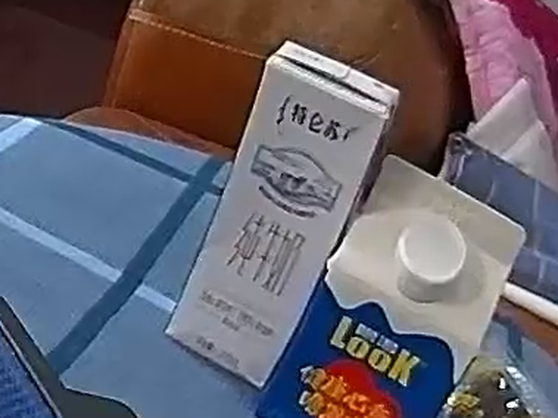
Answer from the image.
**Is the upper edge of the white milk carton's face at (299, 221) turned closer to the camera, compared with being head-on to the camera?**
yes

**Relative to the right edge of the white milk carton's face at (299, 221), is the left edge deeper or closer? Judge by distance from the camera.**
deeper

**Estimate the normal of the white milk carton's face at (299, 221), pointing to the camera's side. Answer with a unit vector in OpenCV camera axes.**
(-0.27, 0.33, -0.90)

